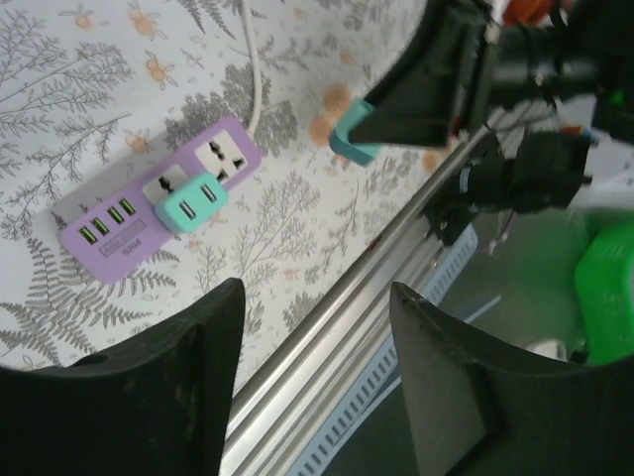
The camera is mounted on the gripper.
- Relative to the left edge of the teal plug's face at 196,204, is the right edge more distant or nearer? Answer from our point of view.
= more distant
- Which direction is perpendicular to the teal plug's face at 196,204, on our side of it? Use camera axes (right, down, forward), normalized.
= [0.52, 0.01, -0.85]
